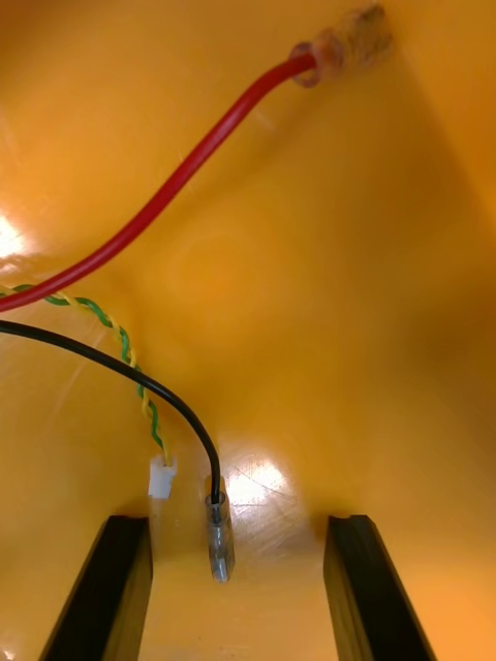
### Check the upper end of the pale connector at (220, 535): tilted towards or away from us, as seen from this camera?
Towards us

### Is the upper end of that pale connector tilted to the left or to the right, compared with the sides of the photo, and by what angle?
6° to the left

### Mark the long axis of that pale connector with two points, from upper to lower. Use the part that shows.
(216, 492) and (225, 582)

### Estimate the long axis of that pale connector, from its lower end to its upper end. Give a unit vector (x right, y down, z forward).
[-0.06, -0.96, -0.26]

